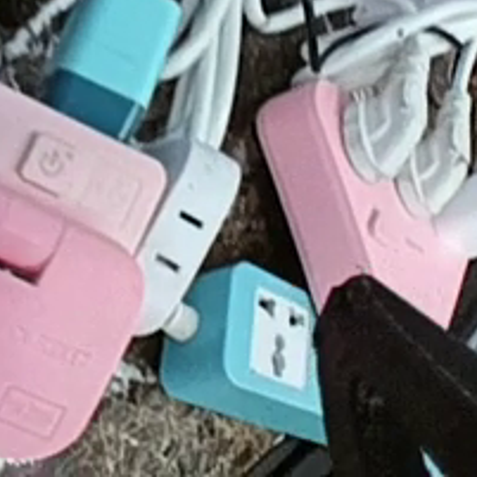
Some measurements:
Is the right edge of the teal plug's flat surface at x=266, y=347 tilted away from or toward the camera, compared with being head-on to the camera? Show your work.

Normal (right, down, forward): [0.76, -0.24, -0.60]
Result: away from the camera

